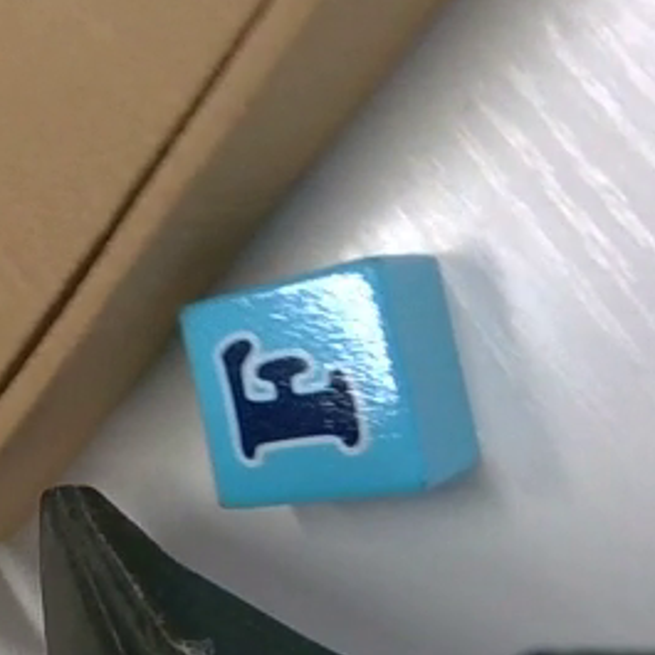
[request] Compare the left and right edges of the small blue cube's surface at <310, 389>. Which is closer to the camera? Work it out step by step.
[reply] Normal (right, down, forward): x=-0.43, y=0.05, z=-0.90
Result: right
